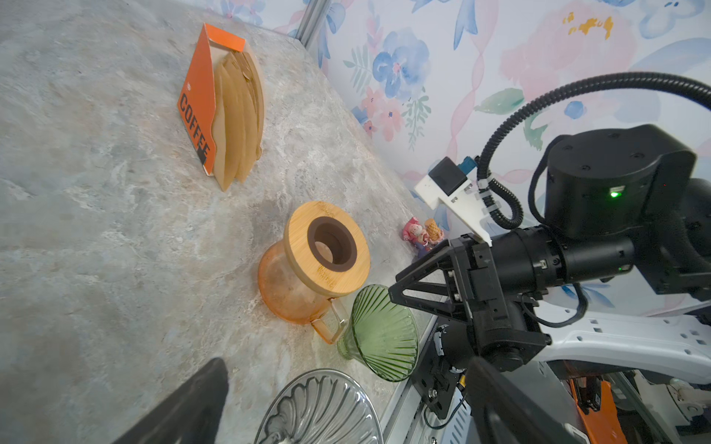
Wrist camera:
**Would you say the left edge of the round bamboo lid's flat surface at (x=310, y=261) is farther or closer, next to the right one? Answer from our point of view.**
Closer

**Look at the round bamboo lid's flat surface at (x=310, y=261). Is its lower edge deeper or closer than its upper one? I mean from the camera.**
Closer

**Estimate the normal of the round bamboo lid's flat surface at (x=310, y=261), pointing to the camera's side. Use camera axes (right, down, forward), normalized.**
(0.59, -0.52, -0.62)

